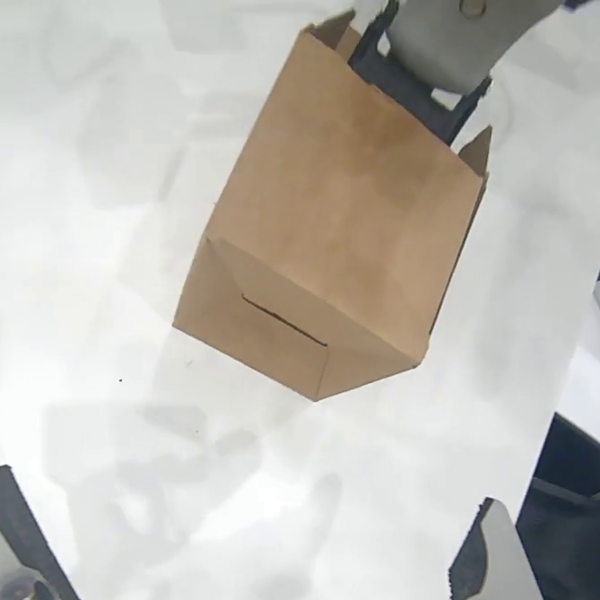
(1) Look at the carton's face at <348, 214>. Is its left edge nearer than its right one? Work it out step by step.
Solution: Normal (right, down, forward): (0.39, -0.35, -0.85)
Result: yes
